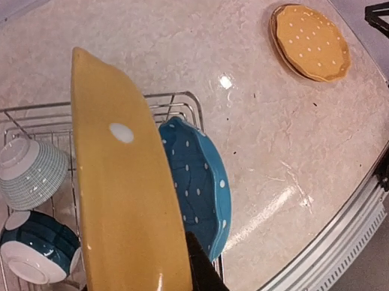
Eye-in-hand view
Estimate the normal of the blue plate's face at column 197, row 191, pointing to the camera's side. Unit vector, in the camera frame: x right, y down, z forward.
(-0.82, 0.02, -0.57)
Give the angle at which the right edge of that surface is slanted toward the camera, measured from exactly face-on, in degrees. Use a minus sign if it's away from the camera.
55
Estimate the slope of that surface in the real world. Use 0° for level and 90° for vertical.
69 degrees
